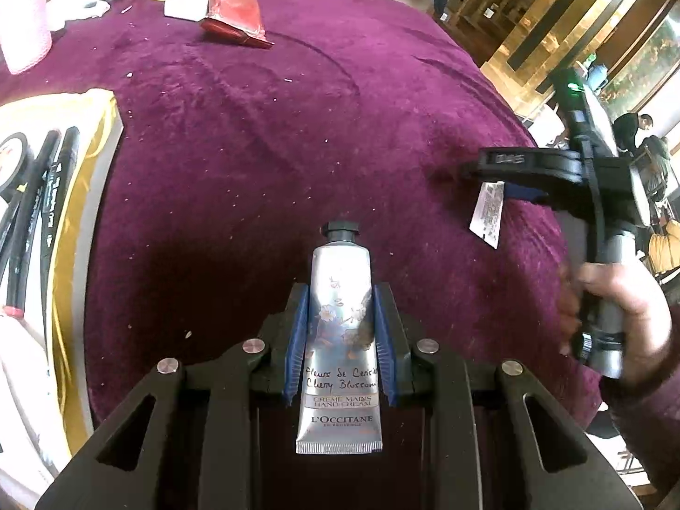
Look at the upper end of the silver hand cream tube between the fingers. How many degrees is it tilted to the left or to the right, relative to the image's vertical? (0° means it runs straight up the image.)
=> Right by 1 deg.
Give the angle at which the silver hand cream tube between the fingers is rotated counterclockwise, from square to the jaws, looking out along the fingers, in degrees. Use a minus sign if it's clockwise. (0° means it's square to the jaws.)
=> -1
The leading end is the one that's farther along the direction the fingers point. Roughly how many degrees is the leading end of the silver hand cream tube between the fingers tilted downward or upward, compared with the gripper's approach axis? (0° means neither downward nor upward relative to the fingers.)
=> Up by 46 deg.
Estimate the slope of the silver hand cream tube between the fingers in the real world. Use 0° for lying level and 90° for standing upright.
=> 0 deg.
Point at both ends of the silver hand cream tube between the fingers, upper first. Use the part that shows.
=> (340, 221) and (337, 454)
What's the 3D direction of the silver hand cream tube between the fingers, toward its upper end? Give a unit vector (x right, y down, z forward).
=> [0.01, -0.93, 0.36]
